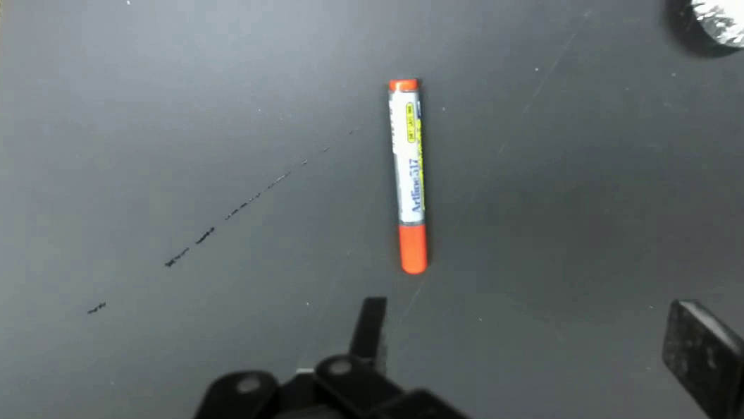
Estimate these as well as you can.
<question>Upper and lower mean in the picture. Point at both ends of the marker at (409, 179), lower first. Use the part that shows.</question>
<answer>(415, 273) and (403, 79)</answer>
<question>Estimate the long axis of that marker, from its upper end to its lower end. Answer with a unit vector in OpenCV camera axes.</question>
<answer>x=0.09, y=0.95, z=0.31</answer>
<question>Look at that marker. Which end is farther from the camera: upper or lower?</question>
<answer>lower</answer>
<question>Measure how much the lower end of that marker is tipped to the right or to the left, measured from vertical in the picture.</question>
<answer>right by 4 deg</answer>
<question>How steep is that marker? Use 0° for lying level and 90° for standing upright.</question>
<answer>1 deg</answer>
